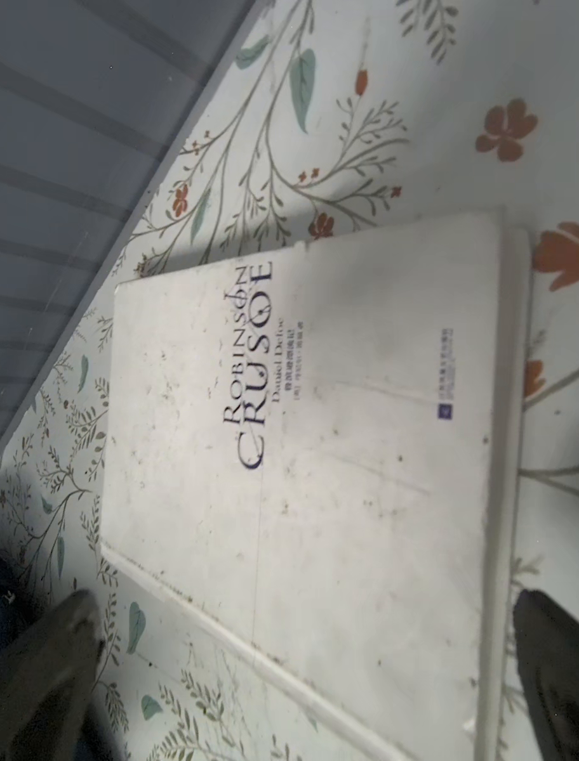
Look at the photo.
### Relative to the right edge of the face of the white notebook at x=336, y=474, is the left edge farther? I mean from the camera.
yes

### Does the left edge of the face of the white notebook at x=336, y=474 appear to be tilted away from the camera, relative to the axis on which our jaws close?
yes

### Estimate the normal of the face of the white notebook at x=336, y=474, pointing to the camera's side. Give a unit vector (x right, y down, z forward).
x=-0.69, y=-0.03, z=-0.72

